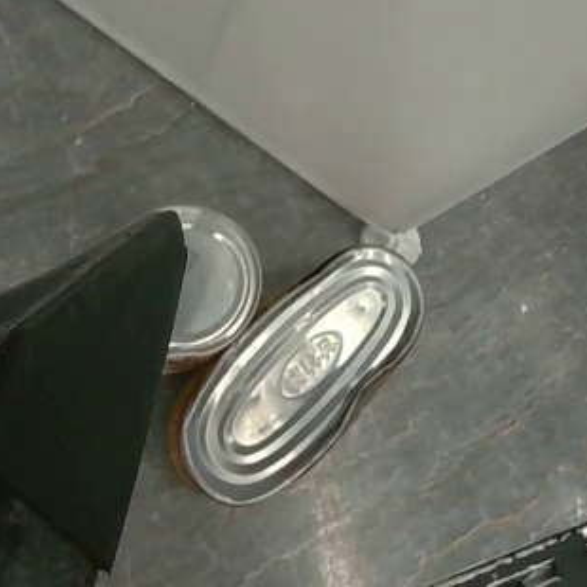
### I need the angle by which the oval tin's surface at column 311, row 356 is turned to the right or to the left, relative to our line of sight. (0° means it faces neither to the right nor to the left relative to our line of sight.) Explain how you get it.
Normal (right, down, forward): x=0.36, y=0.00, z=-0.93
Result: To the right by 23 degrees.

